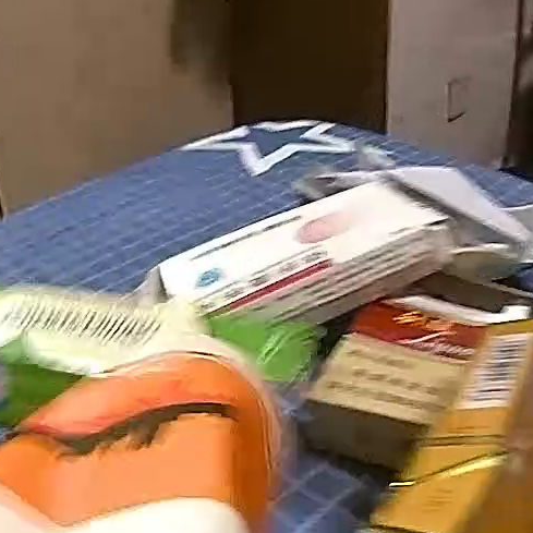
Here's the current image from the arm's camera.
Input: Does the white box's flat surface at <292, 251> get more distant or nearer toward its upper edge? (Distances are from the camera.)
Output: More distant.
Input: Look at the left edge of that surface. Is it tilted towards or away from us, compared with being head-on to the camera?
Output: Away from us.
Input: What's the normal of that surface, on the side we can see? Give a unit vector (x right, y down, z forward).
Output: [-0.33, -0.79, -0.51]
